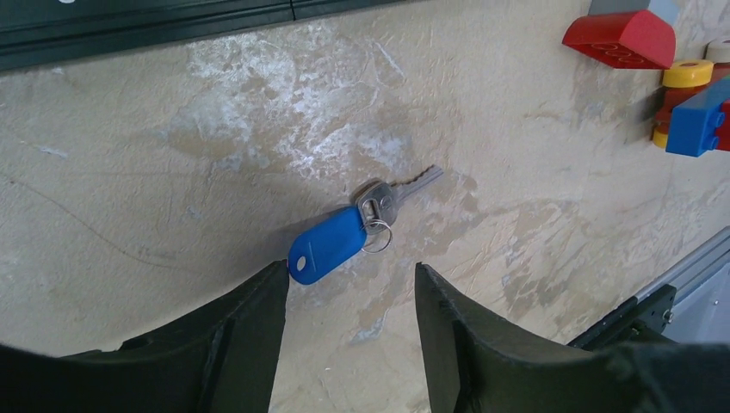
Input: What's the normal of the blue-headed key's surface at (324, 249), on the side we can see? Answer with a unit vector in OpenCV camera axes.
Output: [0.69, 0.10, -0.72]
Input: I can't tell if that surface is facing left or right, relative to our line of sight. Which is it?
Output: Right
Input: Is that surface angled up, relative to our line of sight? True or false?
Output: False
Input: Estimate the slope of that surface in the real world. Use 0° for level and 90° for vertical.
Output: 17°
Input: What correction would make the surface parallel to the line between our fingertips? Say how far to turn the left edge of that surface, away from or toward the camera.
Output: Turn it 44° away from the camera
